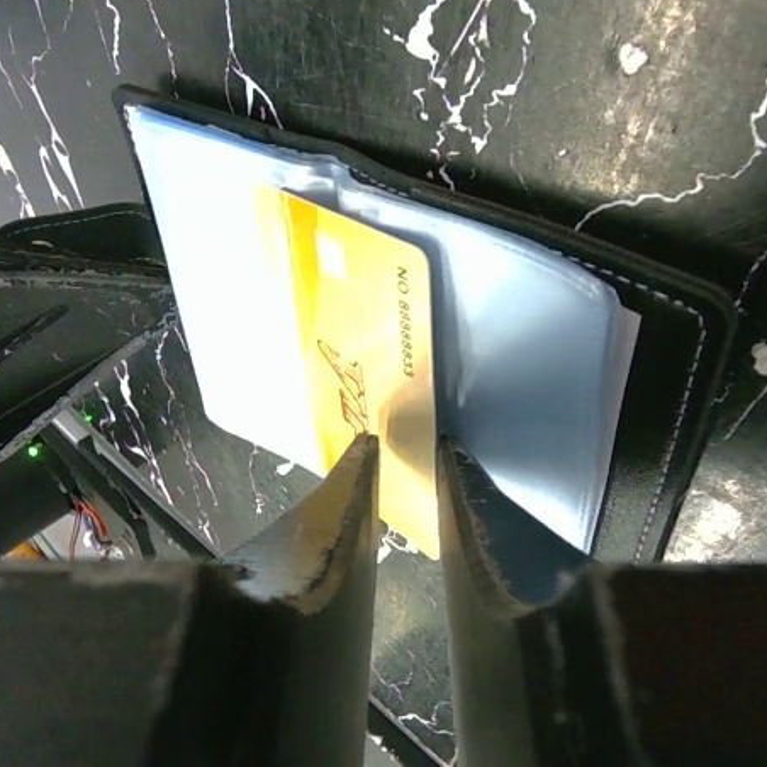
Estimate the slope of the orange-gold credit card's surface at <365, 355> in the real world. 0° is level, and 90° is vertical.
3 degrees

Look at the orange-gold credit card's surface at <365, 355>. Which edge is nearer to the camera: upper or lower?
upper

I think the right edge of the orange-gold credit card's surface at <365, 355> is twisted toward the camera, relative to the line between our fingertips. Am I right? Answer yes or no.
yes

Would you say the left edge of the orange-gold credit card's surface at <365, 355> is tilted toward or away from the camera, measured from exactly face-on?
away

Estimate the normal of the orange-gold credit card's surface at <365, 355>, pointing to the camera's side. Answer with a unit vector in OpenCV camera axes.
[-0.70, 0.46, -0.54]

